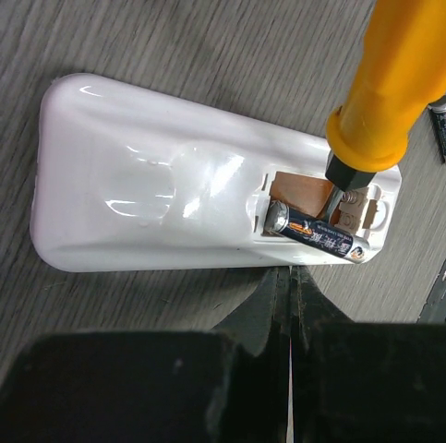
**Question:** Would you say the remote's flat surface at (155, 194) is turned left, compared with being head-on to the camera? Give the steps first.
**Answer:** Normal (right, down, forward): x=0.40, y=0.23, z=-0.89
Result: no

